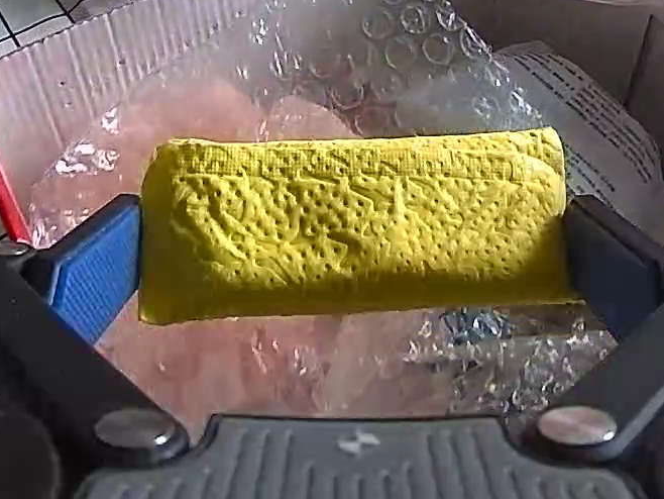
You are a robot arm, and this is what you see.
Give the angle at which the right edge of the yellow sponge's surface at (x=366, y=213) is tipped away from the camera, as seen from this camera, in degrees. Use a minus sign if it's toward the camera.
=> 0
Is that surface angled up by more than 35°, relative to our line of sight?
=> nope
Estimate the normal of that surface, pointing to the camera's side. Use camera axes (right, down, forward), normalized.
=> [-0.03, -0.29, -0.96]
